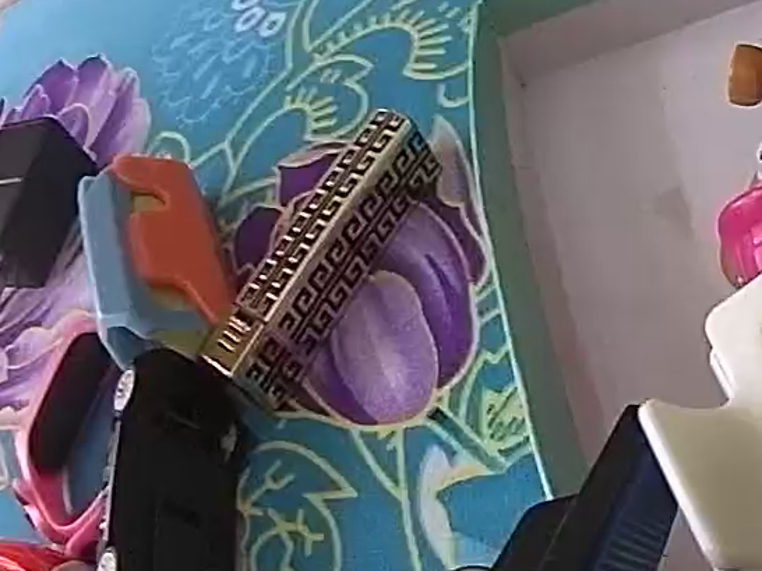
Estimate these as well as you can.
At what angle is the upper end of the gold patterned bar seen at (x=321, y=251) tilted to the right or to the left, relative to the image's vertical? 32° to the right
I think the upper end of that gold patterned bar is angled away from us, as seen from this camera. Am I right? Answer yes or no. yes
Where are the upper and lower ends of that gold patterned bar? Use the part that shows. (x=411, y=119) and (x=240, y=388)
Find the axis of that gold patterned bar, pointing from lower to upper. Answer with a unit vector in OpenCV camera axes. [0.53, -0.82, 0.21]
